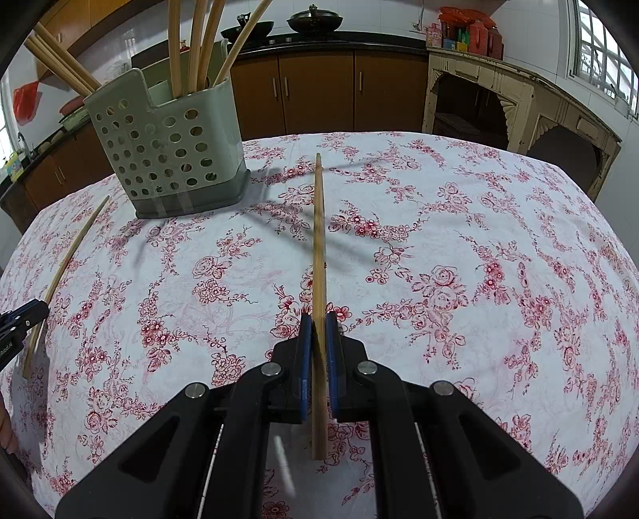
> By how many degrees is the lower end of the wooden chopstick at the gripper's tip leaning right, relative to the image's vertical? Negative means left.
0
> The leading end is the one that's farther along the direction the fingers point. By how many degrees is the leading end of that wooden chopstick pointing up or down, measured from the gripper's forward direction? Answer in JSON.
{"direction": "up", "degrees": 35}
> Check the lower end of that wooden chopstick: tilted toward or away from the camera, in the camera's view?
Toward.
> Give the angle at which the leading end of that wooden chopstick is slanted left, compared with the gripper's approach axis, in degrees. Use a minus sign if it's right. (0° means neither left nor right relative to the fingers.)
0
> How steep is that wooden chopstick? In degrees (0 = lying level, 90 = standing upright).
0°.
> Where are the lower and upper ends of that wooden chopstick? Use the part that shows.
(320, 459) and (319, 153)
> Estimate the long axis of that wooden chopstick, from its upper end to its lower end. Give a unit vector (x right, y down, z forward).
(0.00, 0.77, -0.64)
